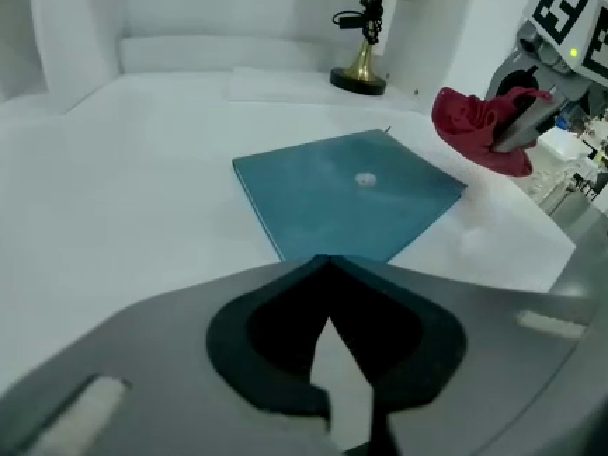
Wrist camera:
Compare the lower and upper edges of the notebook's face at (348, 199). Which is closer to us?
lower

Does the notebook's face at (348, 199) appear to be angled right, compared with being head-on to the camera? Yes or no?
yes

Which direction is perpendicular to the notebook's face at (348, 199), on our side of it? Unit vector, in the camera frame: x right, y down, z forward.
x=0.12, y=-0.58, z=-0.81

